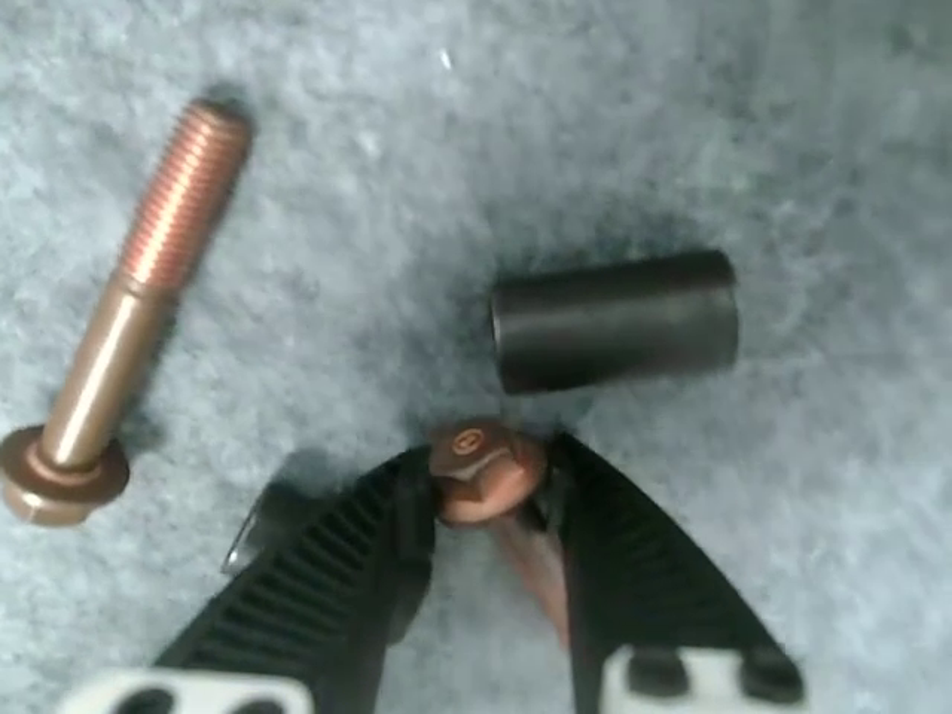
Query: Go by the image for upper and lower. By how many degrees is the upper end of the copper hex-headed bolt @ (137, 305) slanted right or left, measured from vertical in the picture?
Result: 24° right.
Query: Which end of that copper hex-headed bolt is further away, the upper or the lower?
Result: Lower.
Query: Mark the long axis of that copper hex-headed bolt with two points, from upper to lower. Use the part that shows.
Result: (227, 102) and (41, 524)
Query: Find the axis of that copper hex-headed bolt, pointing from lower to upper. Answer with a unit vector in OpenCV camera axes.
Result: x=0.52, y=-0.79, z=-0.32
